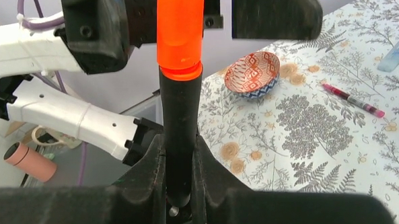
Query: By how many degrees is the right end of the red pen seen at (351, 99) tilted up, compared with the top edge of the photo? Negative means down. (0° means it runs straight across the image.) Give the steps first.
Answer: Ends: right (383, 115); left (322, 84)
Result: -27
